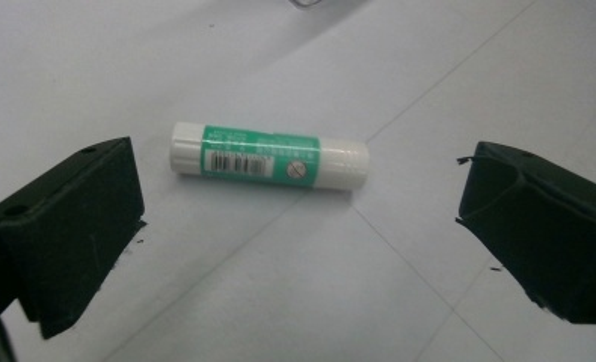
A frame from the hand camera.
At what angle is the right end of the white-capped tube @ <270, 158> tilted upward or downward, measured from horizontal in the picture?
6° down.
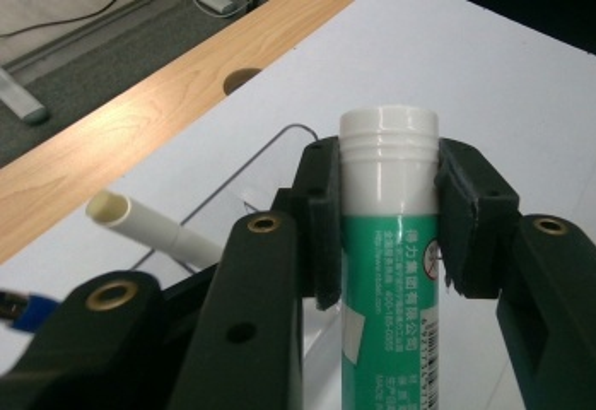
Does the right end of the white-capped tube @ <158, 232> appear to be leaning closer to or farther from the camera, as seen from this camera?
Farther.
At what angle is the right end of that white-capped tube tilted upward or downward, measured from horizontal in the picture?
26° down.
